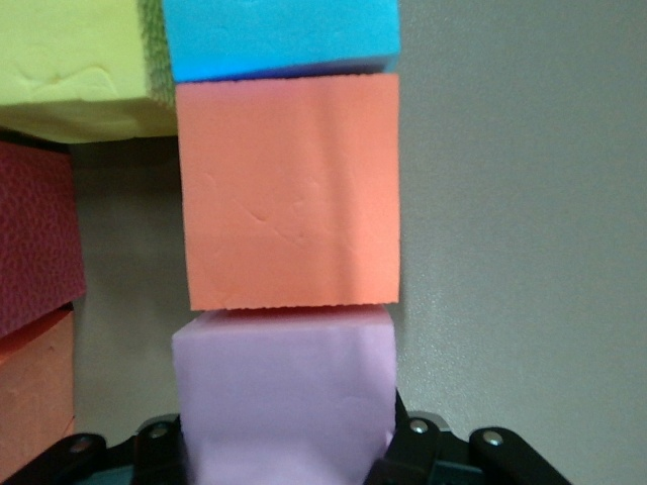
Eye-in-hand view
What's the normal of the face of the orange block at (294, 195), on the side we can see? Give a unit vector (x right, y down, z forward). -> (0.00, 0.11, -0.99)
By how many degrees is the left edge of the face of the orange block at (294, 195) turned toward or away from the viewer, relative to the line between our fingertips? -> 0°
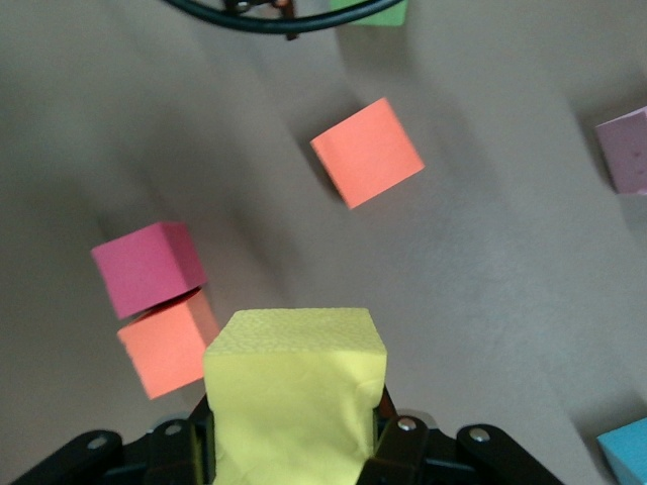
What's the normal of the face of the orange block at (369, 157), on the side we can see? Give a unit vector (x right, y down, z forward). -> (-0.10, 0.08, -0.99)
